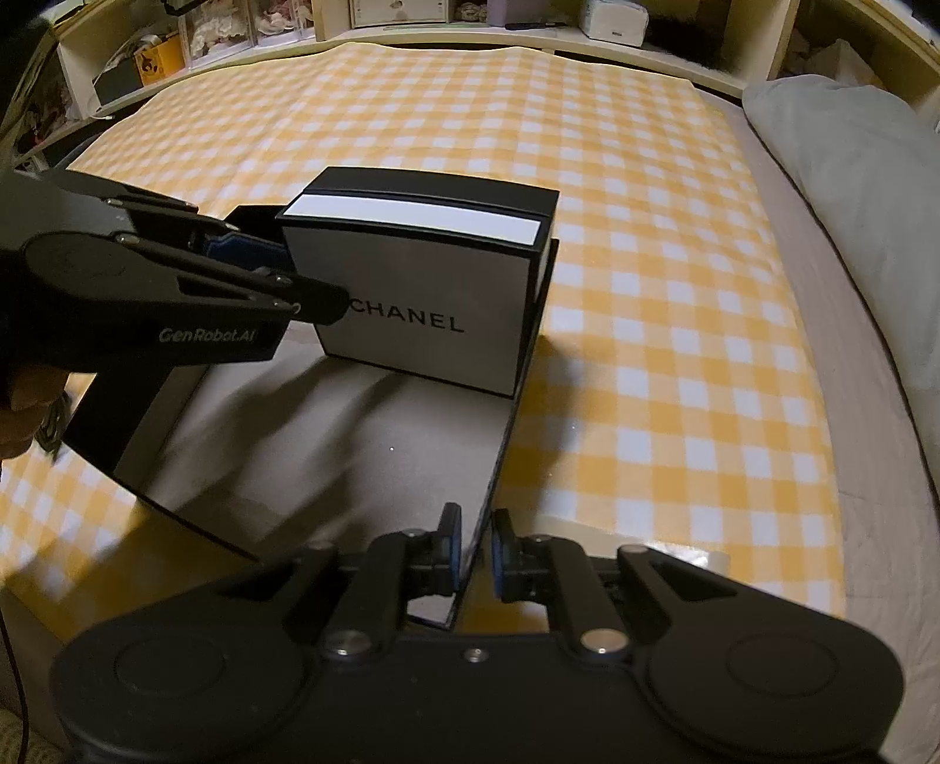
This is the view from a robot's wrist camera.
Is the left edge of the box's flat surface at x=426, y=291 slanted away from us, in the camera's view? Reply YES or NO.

YES

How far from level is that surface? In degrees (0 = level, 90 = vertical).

84°

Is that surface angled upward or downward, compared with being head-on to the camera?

downward

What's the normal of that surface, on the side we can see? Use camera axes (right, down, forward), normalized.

(-0.27, 0.77, -0.57)

